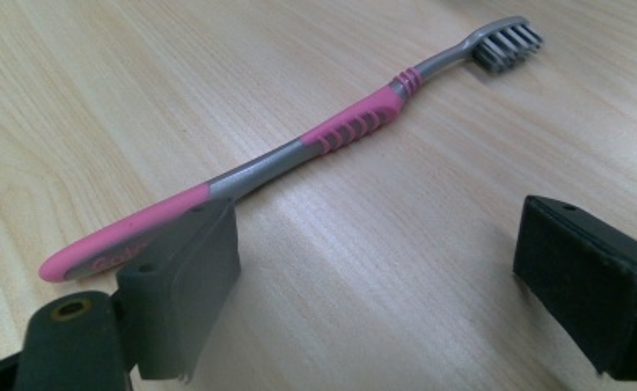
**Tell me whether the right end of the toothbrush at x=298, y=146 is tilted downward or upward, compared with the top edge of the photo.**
upward

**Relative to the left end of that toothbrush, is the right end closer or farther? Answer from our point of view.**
farther

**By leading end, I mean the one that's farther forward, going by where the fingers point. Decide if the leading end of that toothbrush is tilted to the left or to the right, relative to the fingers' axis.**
to the right

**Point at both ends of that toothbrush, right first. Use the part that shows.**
x=533, y=19 and x=46, y=284

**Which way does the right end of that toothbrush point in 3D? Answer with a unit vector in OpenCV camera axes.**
(0.84, -0.50, 0.20)

